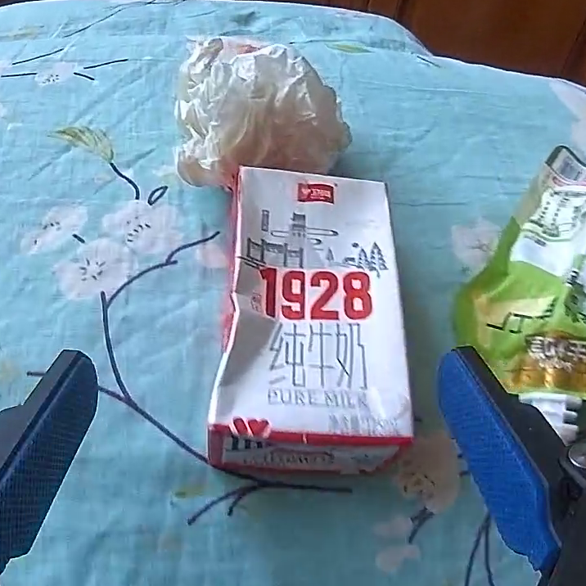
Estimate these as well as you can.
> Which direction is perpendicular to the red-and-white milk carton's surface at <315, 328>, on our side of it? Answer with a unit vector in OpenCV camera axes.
[0.12, -0.51, -0.85]
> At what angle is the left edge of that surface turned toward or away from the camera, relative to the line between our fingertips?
toward by 3 degrees
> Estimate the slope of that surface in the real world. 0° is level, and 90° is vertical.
3 degrees
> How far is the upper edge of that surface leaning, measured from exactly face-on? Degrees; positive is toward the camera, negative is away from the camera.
-27
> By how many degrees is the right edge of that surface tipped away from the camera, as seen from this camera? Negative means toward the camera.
10
